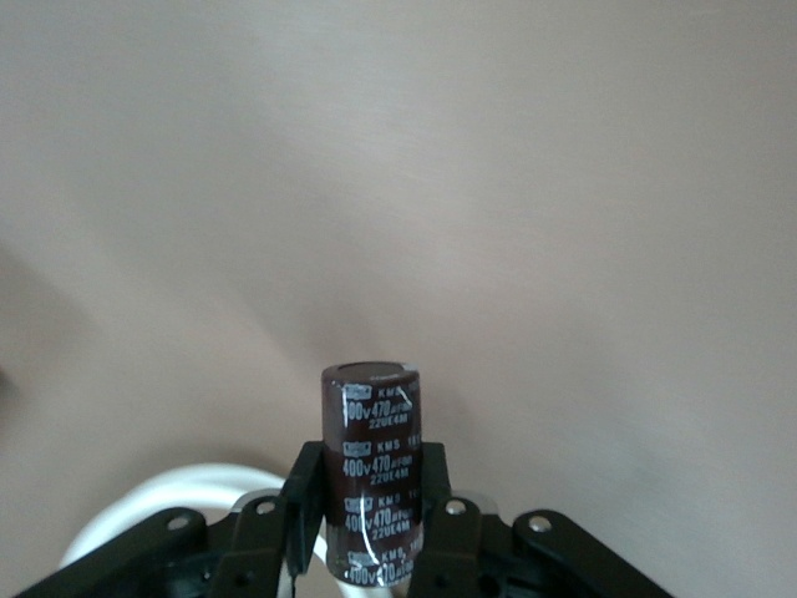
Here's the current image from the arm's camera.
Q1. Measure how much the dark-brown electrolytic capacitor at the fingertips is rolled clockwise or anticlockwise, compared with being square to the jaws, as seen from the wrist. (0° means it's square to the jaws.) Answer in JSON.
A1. {"direction": "none", "degrees": 0}

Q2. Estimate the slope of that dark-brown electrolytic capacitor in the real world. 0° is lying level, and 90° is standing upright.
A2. 1 degree

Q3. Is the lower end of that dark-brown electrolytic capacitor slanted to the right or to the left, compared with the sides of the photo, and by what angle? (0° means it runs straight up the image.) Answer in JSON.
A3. {"direction": "right", "degrees": 1}

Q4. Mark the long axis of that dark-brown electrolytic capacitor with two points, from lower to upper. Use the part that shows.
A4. x=374, y=586 and x=368, y=361

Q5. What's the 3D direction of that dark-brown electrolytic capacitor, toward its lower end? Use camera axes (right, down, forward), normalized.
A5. [0.02, 1.00, 0.06]

